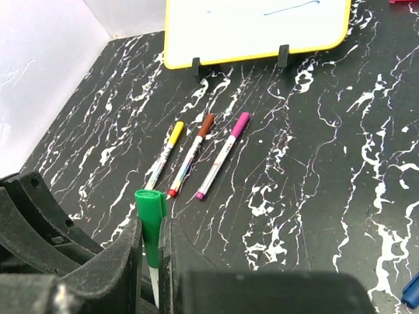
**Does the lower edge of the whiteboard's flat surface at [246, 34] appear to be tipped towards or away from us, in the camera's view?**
towards us

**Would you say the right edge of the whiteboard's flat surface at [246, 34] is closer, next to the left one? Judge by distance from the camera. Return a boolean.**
true

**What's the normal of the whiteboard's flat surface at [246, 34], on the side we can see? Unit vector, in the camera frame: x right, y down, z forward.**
(-0.49, -0.07, -0.87)

